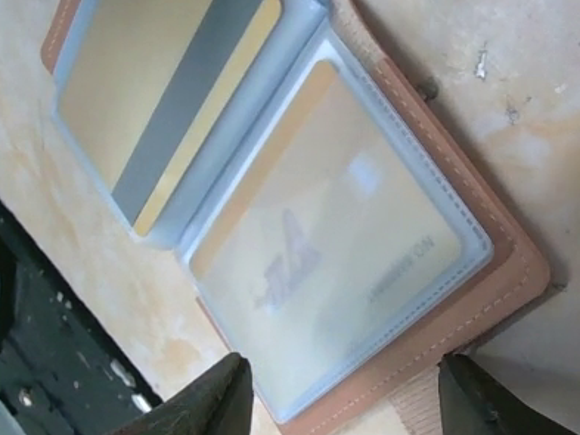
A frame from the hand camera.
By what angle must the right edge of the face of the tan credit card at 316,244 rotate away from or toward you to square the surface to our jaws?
Turn it away from me by 37 deg
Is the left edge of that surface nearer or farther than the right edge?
Farther
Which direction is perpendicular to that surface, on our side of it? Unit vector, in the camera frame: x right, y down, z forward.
[-0.68, 0.20, -0.70]
